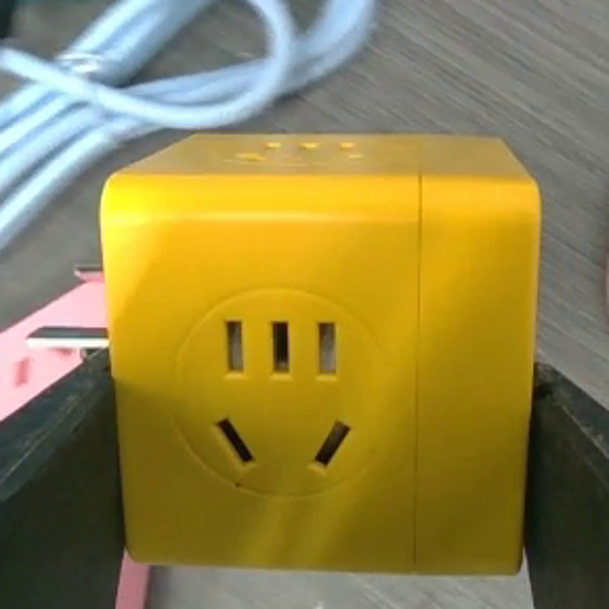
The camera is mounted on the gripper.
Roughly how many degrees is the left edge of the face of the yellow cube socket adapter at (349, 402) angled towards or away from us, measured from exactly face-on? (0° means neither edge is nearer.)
away by 3 degrees
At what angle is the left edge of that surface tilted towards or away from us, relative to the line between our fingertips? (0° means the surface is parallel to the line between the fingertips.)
away by 3 degrees
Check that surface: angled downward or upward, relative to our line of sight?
down
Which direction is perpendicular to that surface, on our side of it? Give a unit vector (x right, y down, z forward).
x=-0.10, y=0.28, z=-0.95
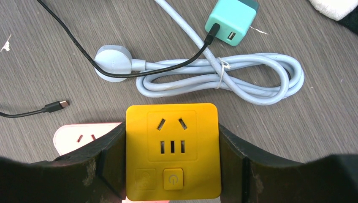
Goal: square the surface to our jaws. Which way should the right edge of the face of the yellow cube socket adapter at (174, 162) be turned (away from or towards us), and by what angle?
0 degrees
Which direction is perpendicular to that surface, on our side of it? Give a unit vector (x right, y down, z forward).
x=0.02, y=-0.10, z=-0.99
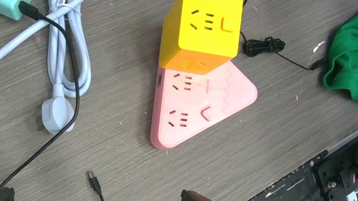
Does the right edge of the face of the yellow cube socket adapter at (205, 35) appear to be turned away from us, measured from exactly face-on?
yes
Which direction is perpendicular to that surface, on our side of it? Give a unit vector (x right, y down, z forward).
x=0.36, y=-0.16, z=-0.92
